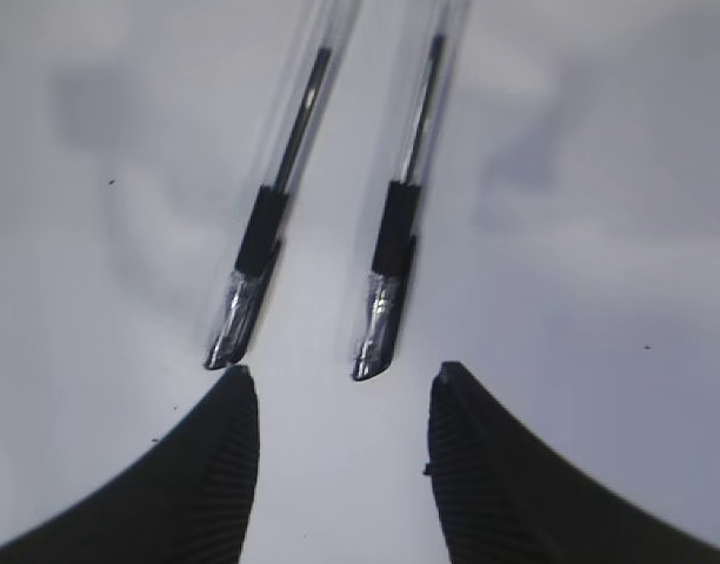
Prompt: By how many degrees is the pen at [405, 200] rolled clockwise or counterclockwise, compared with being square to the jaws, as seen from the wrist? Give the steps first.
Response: Ends: upper [447, 1]; lower [367, 382]
Axis, lower to upper (right, down, forward): [0.19, -0.95, -0.26]
Fingers: [-0.05, -0.45, 0.89]
Result: 11 degrees clockwise.

